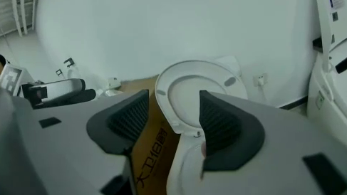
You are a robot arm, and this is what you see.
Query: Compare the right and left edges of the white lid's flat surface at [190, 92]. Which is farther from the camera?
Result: left
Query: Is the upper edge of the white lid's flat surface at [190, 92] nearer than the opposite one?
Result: yep
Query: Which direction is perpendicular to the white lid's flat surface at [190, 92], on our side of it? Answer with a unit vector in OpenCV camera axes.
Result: (-0.33, 0.67, -0.66)
